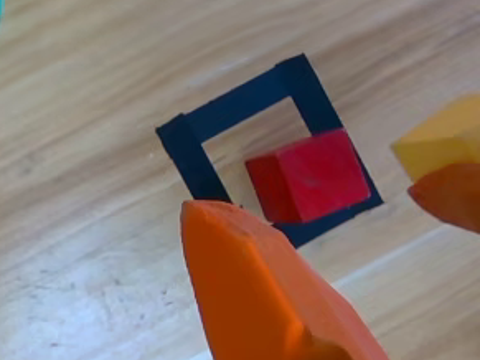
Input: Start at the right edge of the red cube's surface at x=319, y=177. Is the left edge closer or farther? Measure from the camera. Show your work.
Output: Normal (right, down, forward): x=0.38, y=-0.04, z=-0.92
Result: closer
